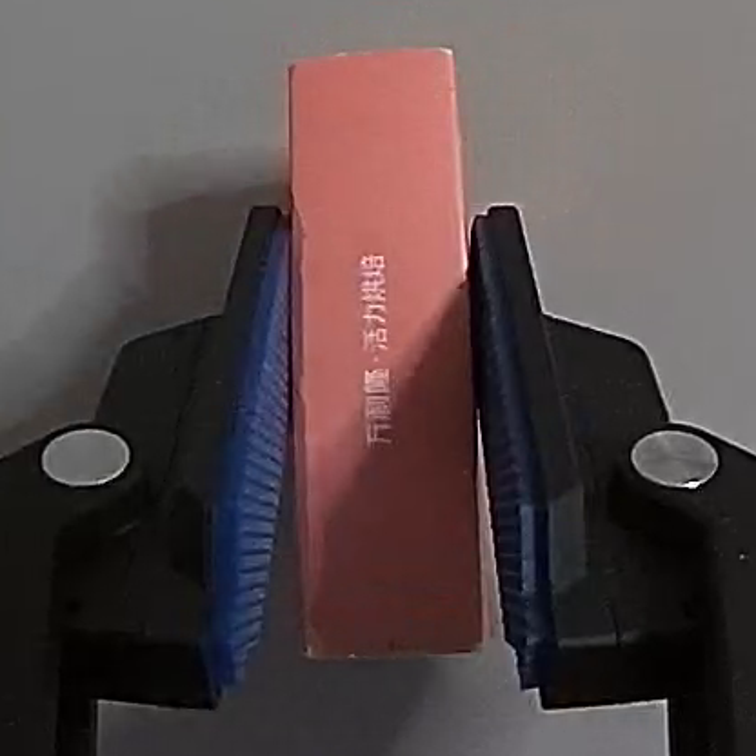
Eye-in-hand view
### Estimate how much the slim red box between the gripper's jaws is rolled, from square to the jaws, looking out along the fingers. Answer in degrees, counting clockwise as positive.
-3

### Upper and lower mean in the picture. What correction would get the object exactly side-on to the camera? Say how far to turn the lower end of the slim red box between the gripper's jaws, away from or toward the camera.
turn it away from the camera by 7 degrees

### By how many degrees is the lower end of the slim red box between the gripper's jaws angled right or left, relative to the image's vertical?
right by 2 degrees

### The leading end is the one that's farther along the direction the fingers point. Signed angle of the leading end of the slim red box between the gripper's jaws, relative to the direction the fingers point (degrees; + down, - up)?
-49

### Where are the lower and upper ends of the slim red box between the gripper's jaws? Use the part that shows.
(389, 656) and (367, 51)

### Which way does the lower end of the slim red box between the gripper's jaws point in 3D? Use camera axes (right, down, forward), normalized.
[0.04, 0.99, -0.09]

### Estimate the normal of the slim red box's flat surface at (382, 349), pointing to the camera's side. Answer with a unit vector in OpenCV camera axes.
[-0.08, -0.09, -0.99]

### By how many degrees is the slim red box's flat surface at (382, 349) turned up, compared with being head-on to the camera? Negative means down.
7

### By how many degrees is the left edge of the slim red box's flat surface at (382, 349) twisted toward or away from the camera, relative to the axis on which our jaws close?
away from the camera by 4 degrees

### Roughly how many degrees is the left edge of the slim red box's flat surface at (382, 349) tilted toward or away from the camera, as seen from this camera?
away from the camera by 4 degrees

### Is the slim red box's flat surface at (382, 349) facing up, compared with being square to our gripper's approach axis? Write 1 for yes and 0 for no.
1

